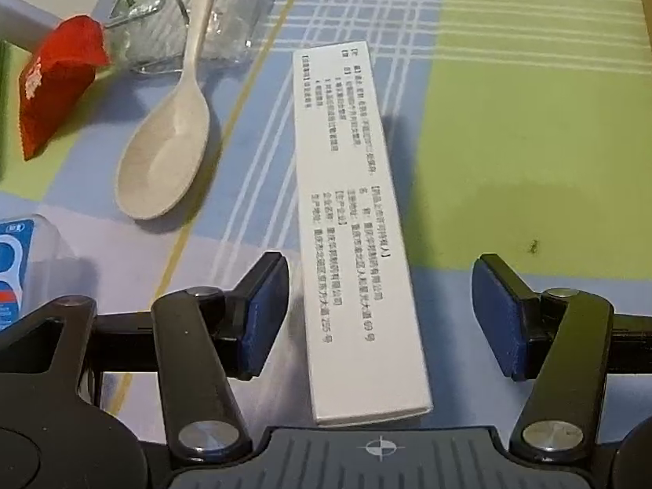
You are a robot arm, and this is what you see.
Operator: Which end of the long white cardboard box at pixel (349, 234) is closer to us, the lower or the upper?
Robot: Lower.
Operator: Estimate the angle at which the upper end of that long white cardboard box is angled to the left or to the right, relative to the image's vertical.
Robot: 6° left.
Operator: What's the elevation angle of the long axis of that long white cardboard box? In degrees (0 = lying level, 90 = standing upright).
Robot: 2°.
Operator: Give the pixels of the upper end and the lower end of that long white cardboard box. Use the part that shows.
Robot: (330, 44) and (370, 423)
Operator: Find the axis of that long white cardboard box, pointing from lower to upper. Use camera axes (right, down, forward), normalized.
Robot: [-0.06, -0.85, 0.53]
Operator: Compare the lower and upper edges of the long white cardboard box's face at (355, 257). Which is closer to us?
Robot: Lower.
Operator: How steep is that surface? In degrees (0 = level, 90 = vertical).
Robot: 2°.
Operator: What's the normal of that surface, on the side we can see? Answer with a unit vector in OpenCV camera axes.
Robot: [-0.17, -0.51, -0.84]
